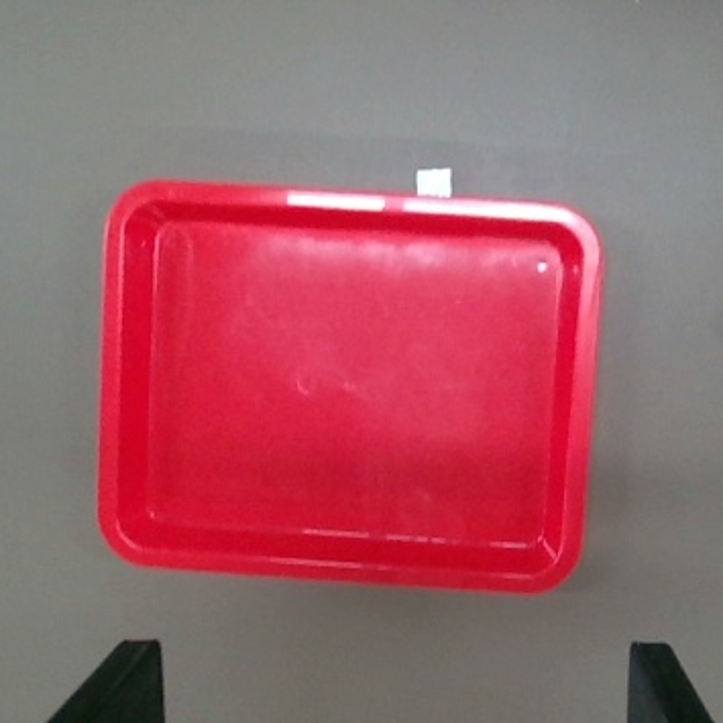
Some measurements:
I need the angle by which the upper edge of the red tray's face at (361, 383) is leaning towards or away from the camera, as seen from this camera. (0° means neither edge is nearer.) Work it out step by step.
Normal (right, down, forward): x=-0.13, y=0.12, z=-0.98
Result: 9° towards the camera
